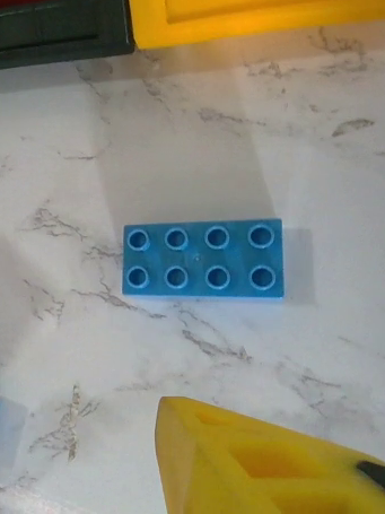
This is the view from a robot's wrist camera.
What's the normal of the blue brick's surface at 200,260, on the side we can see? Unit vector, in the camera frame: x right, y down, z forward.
[-0.15, -0.16, -0.98]

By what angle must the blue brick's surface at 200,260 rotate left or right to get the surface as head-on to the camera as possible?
Turn it 8° right.

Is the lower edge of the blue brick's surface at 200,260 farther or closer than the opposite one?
Closer.

